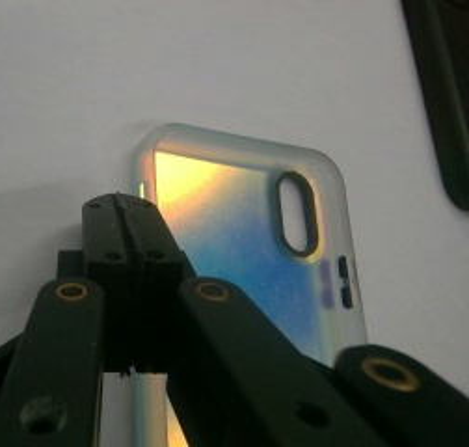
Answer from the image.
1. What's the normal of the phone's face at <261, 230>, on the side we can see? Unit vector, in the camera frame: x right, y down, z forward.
x=0.60, y=-0.23, z=-0.76
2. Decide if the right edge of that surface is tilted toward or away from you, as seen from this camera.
Away from me.
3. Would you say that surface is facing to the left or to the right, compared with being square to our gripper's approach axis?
To the right.
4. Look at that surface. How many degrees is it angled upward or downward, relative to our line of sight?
Upward by 16 deg.
